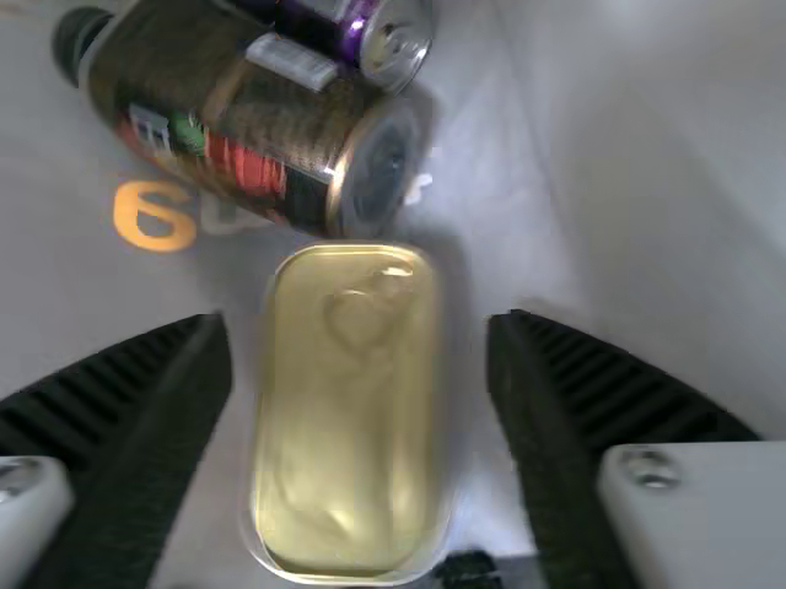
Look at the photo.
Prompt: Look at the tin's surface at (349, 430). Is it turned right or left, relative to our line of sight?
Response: Left.

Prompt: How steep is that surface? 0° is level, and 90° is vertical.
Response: 1°.

